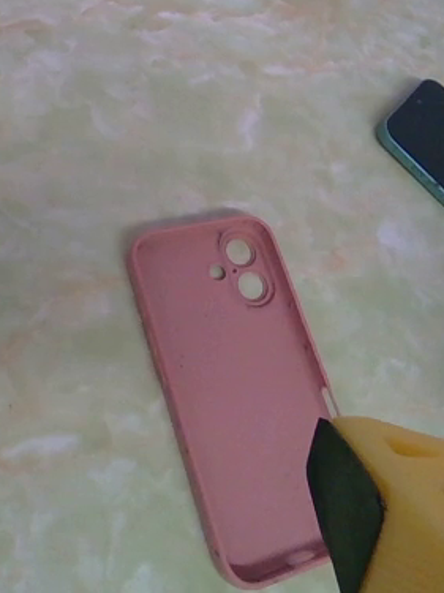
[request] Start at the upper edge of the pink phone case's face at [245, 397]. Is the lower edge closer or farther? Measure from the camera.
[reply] Closer.
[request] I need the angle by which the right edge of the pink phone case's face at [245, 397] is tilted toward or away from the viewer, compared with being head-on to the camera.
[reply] 27 degrees away.
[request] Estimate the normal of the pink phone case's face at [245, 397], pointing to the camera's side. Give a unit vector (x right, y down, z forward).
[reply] x=0.41, y=-0.33, z=-0.85
